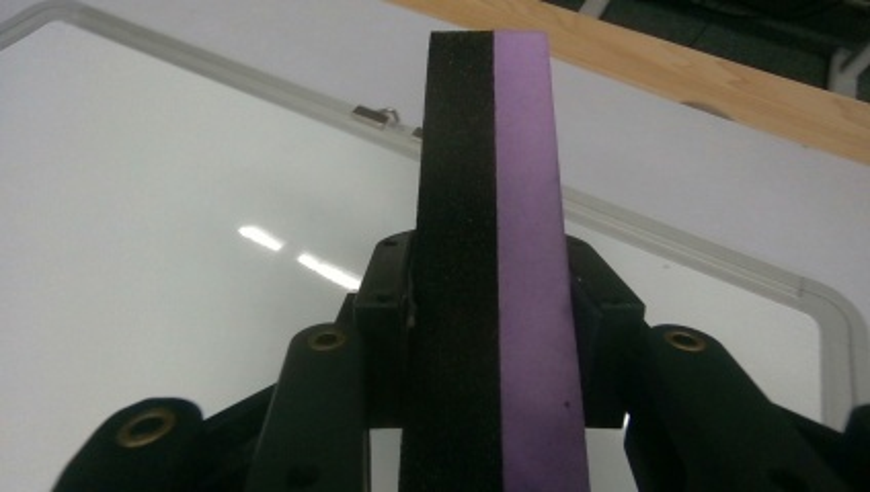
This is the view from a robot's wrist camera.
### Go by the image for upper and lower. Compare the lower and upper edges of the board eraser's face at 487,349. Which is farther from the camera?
the upper edge

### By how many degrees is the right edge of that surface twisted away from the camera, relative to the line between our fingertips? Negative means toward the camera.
-1

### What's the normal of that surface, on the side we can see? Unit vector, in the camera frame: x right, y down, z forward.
[-0.01, -0.47, -0.88]

